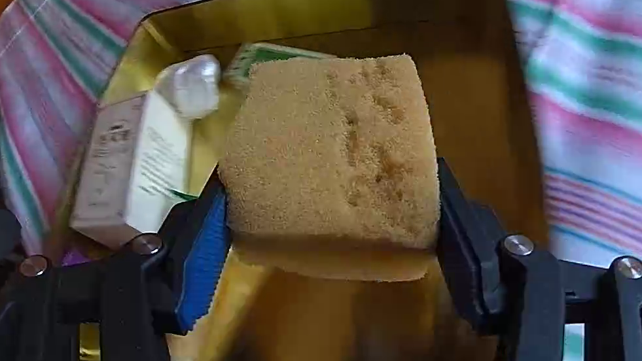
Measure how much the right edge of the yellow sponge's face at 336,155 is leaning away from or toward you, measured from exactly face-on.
3 degrees toward me
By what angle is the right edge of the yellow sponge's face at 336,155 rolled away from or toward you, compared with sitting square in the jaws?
3 degrees toward me
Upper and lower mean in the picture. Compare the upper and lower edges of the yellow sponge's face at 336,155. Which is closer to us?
the lower edge
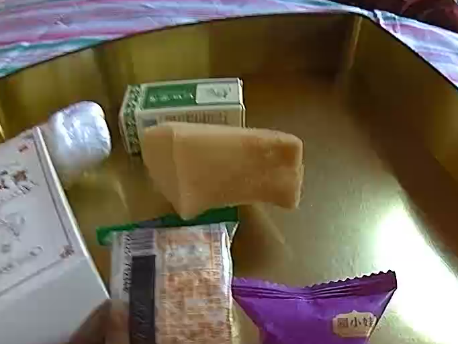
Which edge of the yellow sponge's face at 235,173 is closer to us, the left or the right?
the left edge
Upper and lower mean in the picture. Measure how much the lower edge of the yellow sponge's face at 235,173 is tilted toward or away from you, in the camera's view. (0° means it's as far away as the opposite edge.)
7 degrees away from me
